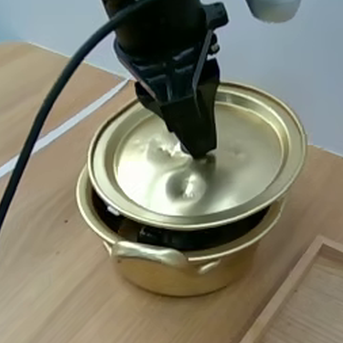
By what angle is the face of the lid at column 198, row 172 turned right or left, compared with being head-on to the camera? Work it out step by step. Normal (right, down, forward): x=-0.06, y=-0.76, z=-0.65
Result: left by 2°
